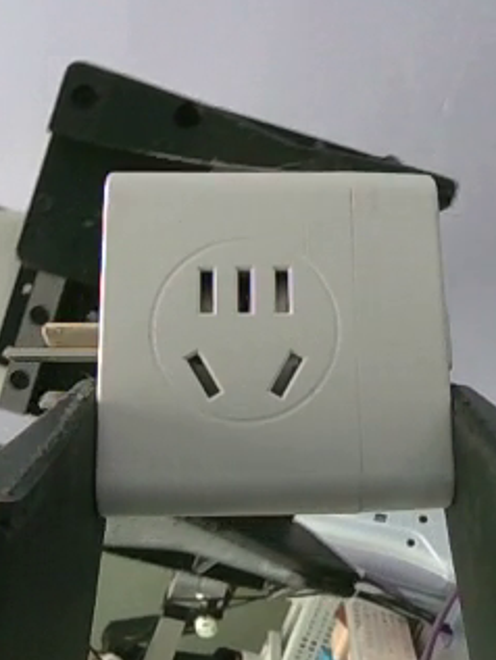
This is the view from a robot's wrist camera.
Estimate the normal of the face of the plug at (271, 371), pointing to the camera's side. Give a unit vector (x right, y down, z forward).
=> [0.00, -0.20, -0.98]
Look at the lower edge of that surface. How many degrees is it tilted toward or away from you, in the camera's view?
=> Toward me by 9 deg.
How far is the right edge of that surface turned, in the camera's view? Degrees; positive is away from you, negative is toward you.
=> 2
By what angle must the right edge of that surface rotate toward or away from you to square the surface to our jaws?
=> Turn it toward me by 3 deg.
